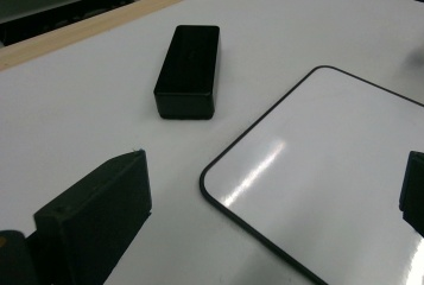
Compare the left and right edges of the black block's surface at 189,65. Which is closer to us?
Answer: the right edge
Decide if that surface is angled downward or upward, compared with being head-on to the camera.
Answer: upward
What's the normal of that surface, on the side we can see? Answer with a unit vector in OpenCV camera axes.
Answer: x=-0.09, y=-0.63, z=-0.77
